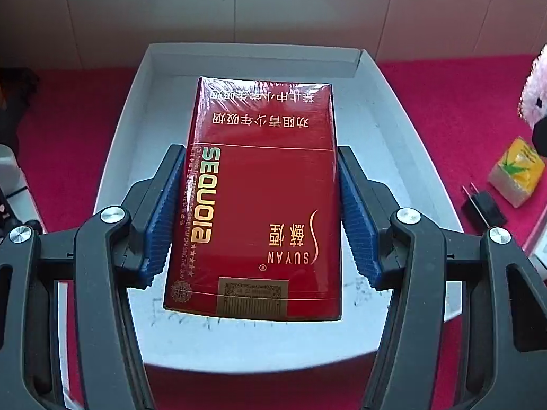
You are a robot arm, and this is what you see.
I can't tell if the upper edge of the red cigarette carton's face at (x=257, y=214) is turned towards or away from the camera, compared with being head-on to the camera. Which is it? away
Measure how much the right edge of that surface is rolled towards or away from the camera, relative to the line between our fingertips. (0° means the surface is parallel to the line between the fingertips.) away by 1°
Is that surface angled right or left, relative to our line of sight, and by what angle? right by 1°
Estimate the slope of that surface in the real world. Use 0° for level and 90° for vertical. 17°
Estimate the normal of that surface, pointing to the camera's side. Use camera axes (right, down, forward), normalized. [0.06, -0.25, -0.97]
